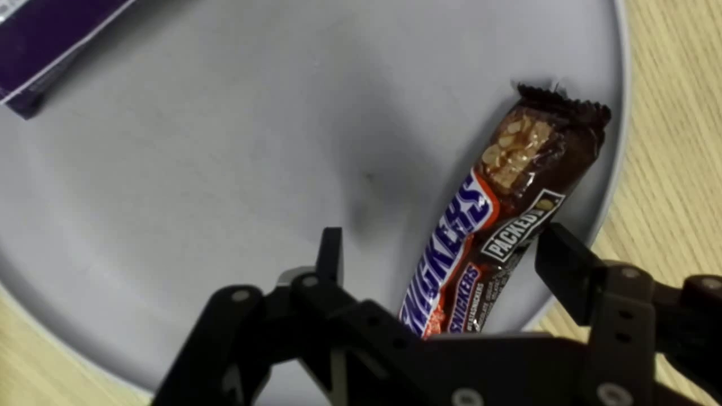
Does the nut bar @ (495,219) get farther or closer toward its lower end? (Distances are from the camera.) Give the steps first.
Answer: Ends: lower (423,338); upper (573,90)
Axis, upper to lower (right, down, forward): [-0.40, 0.85, 0.34]
Result: farther
